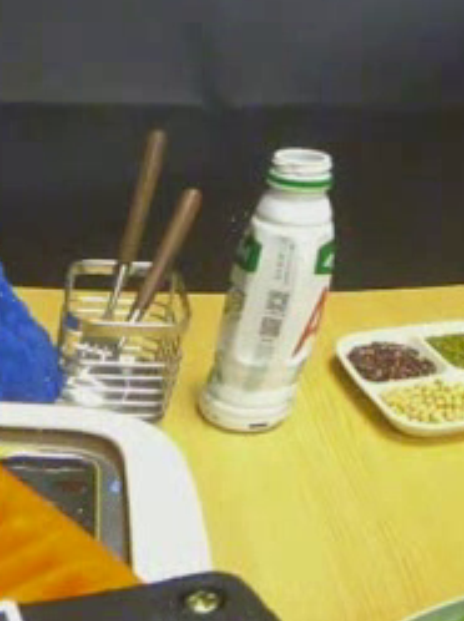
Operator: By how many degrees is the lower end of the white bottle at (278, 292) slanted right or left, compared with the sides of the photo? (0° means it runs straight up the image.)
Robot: left by 12 degrees
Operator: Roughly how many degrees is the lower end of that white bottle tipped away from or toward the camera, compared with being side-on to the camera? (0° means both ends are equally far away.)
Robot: away from the camera by 18 degrees
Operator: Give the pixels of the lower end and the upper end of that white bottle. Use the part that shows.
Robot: (242, 432) and (300, 149)
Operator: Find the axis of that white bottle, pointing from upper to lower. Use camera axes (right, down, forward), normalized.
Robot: [-0.14, 0.94, 0.32]
